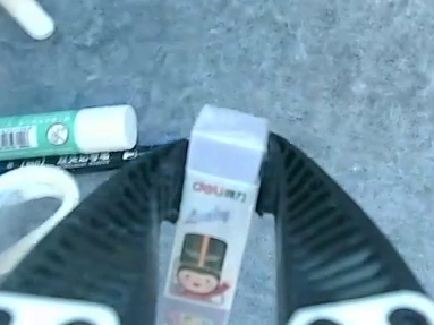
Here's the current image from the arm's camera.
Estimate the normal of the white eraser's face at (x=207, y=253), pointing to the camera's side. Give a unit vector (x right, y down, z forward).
(-0.13, 0.44, -0.89)

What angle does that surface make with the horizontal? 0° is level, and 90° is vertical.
6 degrees

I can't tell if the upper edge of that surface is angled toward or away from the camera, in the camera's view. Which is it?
Toward the camera

